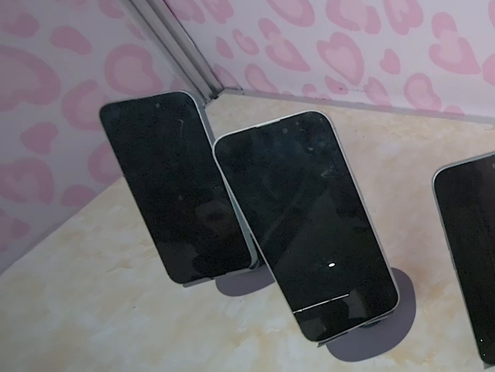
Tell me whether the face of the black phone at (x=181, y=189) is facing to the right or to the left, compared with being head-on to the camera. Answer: To the left
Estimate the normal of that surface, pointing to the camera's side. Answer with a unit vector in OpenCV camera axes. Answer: x=-0.45, y=0.19, z=-0.87
